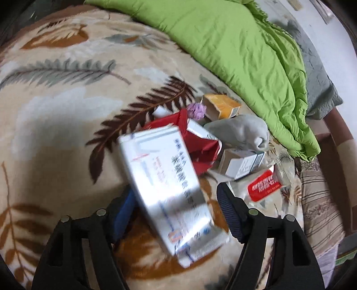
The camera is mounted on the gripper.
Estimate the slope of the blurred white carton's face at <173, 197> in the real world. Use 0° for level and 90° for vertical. 15°.
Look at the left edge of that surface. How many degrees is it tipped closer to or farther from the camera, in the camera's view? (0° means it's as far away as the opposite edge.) Closer by 25°.
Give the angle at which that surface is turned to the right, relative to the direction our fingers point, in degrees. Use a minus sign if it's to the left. 29
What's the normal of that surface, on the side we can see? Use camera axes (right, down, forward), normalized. (0.45, -0.20, -0.87)
